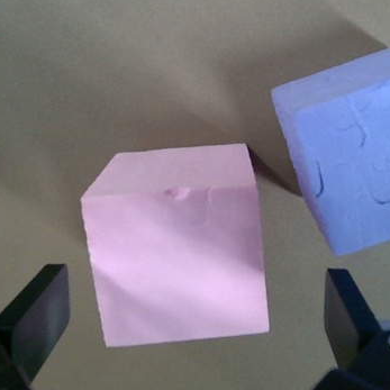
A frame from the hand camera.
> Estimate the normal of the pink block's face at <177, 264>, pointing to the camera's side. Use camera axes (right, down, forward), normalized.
[-0.03, 0.32, -0.95]
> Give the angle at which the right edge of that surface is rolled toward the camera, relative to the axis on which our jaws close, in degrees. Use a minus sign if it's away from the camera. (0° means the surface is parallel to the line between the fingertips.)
-2
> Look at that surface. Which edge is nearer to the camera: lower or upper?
Upper.
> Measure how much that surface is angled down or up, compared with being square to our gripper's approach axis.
Down by 5°.
